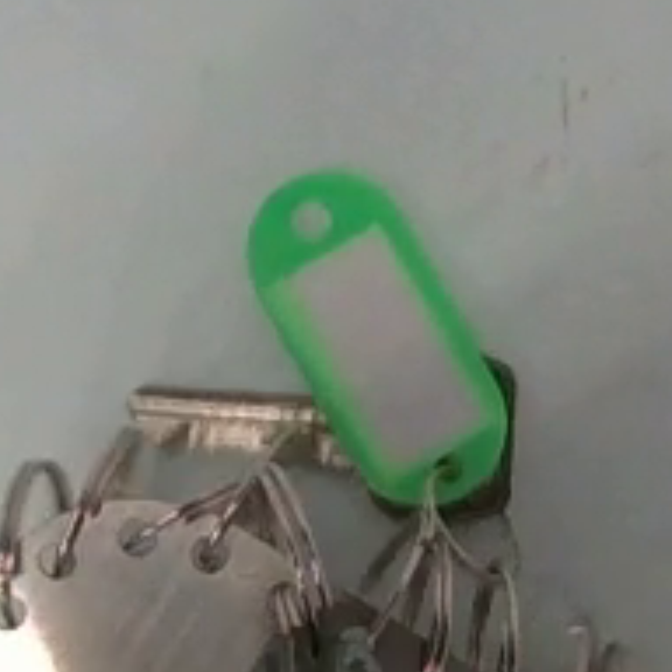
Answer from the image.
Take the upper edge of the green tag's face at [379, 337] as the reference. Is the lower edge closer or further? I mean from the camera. closer
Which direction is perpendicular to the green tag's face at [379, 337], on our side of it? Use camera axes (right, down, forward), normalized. (-0.07, -0.23, -0.97)
